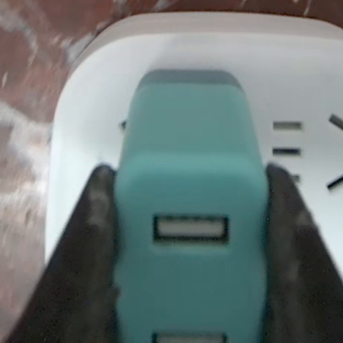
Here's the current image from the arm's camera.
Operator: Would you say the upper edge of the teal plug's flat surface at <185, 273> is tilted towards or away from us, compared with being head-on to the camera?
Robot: towards
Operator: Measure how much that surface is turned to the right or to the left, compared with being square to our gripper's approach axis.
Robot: 0°
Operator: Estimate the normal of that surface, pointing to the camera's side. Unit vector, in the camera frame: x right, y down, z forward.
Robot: x=-0.01, y=0.43, z=-0.90
